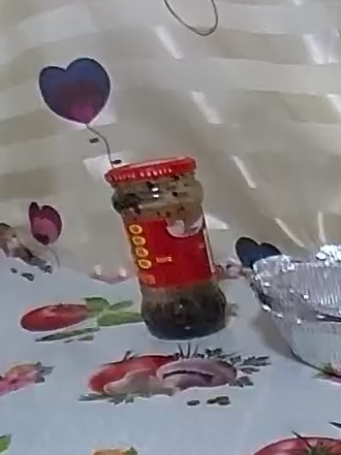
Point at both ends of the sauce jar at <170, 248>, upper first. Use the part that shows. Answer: <147, 159> and <190, 338>
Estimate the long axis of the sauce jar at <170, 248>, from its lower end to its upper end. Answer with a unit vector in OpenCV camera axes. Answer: [-0.19, -0.96, -0.18]
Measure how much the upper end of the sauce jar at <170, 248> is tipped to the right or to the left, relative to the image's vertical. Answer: left by 13°
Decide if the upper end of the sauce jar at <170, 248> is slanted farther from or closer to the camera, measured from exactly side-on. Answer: closer
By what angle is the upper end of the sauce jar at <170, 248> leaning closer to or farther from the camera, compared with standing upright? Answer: 0°
